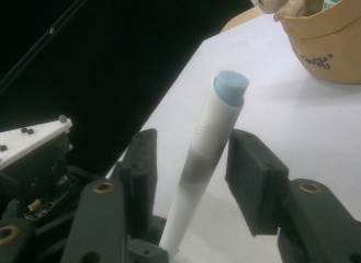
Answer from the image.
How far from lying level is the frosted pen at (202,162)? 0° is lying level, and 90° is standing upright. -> 35°.
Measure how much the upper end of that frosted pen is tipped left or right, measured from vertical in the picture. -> Right by 22°.
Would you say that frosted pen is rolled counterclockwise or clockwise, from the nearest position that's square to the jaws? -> Clockwise.
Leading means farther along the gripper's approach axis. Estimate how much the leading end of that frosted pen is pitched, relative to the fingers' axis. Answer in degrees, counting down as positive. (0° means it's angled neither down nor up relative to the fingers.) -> 68
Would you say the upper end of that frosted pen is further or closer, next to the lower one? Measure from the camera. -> Closer.
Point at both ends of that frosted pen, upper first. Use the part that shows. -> (237,73) and (164,256)
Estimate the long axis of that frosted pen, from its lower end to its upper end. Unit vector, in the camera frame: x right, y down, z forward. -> [0.21, -0.76, -0.62]
